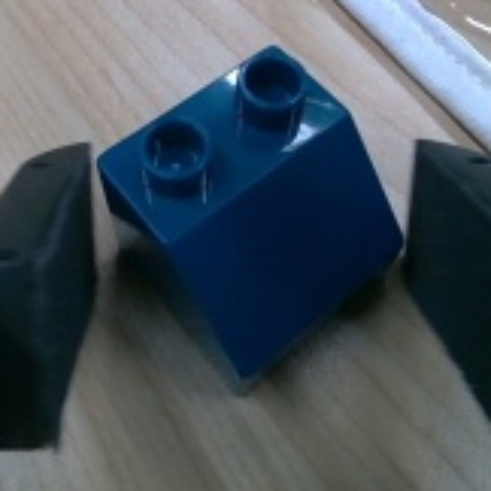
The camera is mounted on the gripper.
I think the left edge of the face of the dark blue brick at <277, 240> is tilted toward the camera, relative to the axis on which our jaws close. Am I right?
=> Yep
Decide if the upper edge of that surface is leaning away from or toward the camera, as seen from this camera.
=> Toward
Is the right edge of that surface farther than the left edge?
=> Yep
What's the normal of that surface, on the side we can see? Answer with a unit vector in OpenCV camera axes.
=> x=0.51, y=0.28, z=-0.81
